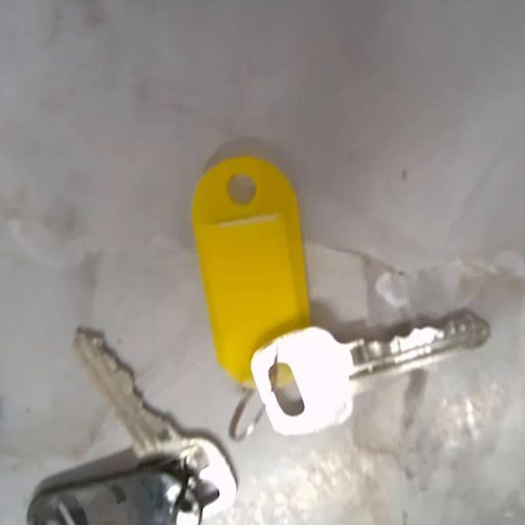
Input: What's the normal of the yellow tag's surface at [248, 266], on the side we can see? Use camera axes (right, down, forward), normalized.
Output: (-0.10, 0.22, -0.97)
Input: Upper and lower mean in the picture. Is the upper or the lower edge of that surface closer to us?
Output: the upper edge
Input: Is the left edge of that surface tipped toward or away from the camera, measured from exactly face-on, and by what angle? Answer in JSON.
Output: {"direction": "away", "degrees": 7}
